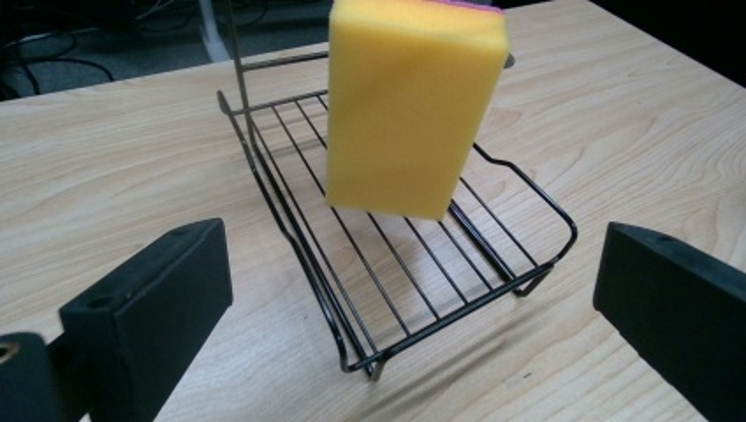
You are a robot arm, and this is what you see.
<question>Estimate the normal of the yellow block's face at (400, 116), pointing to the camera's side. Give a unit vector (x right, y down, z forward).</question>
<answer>x=-0.06, y=0.76, z=-0.65</answer>
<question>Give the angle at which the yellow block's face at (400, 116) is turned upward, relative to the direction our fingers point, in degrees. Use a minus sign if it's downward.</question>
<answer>-32</answer>
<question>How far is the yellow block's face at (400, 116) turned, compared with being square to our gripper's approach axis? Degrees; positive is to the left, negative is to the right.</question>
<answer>4</answer>
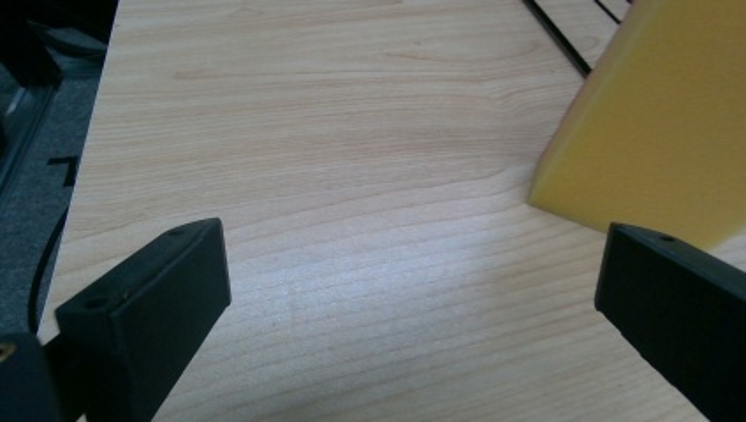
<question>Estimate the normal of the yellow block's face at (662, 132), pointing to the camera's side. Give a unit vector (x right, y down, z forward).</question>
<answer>x=-0.41, y=0.73, z=-0.55</answer>
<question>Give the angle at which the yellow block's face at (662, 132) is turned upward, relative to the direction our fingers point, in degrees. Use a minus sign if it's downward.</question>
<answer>-36</answer>
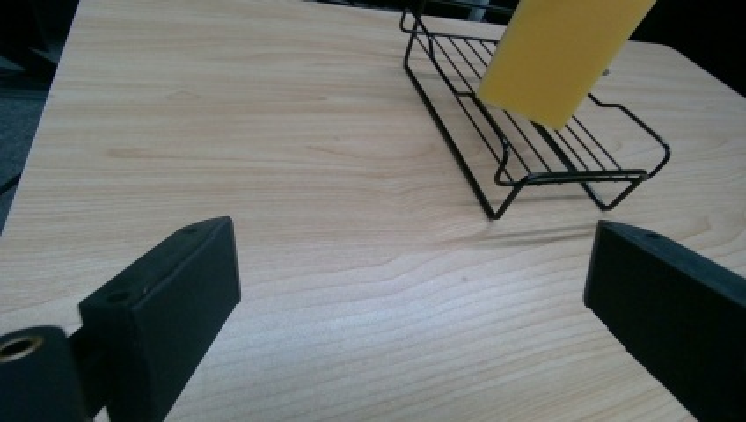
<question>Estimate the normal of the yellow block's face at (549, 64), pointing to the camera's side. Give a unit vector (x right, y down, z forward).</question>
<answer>x=-0.29, y=0.66, z=-0.70</answer>
